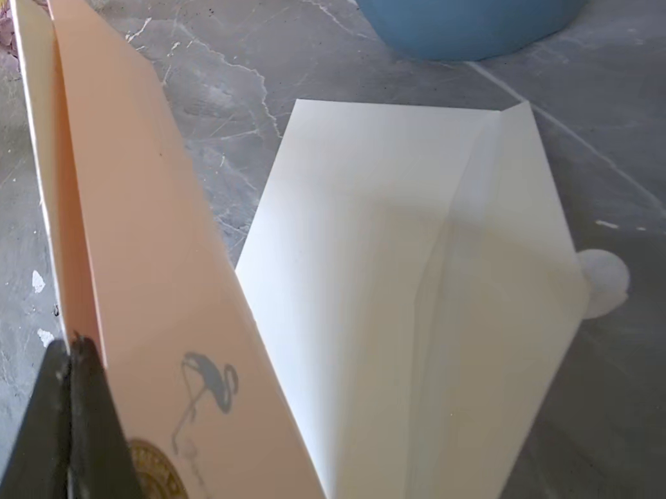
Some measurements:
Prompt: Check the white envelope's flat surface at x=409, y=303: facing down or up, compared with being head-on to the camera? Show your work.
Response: Normal (right, down, forward): x=-0.17, y=-0.41, z=-0.90
Result: up

